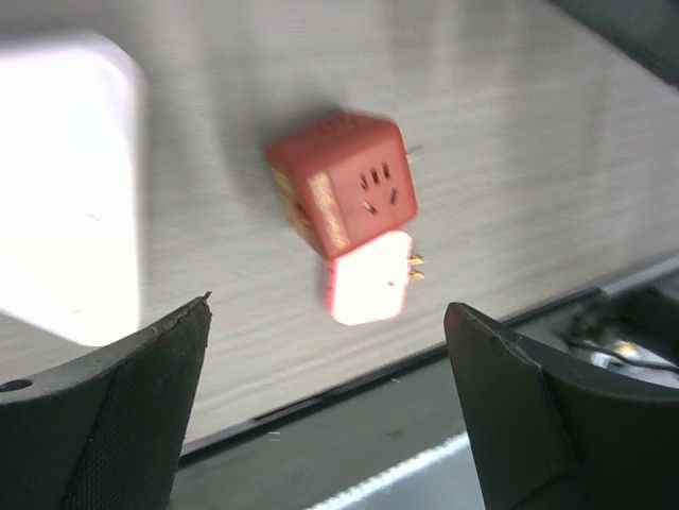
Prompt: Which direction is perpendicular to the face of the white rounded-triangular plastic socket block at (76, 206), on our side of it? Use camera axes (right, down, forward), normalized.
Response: (0.39, 0.47, -0.79)

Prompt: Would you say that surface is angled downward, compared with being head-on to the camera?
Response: yes

